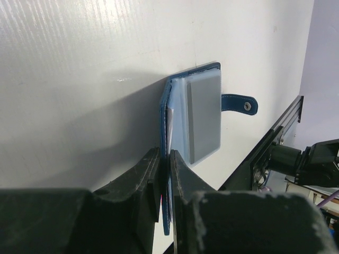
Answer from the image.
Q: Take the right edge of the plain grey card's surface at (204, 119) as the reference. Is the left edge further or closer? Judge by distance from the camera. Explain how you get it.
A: Normal (right, down, forward): (0.68, 0.23, -0.69)
Result: closer
